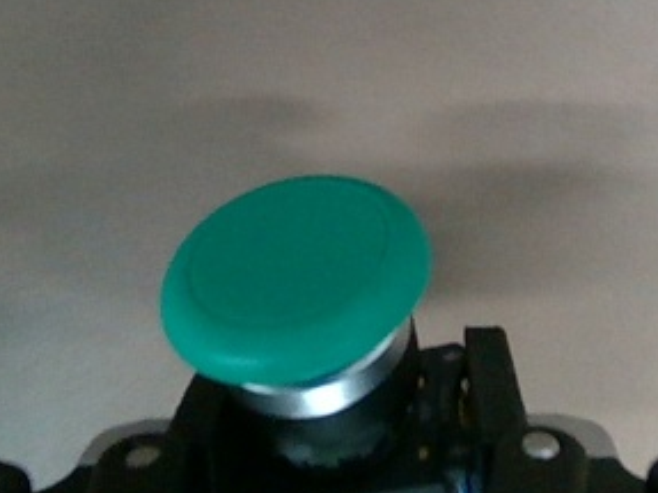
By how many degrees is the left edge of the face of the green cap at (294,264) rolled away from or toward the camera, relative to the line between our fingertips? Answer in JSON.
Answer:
{"direction": "away", "degrees": 5}
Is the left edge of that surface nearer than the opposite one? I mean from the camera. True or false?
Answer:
False
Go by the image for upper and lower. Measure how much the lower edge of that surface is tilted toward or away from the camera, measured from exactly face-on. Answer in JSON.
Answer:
{"direction": "toward", "degrees": 43}
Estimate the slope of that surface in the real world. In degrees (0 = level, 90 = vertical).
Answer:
82 degrees
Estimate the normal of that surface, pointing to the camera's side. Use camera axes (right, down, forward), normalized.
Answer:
x=-0.15, y=-0.68, z=-0.71
